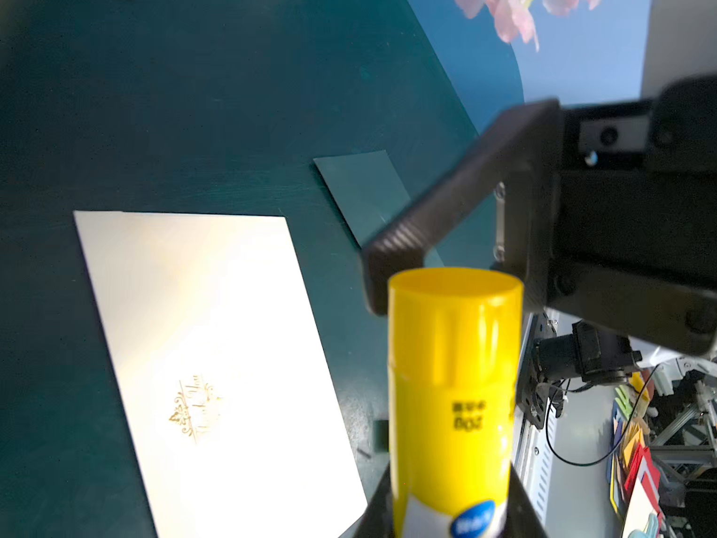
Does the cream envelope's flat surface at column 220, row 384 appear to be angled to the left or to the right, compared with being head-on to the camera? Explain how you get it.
Normal (right, down, forward): [0.56, -0.29, -0.77]
Result: To the right
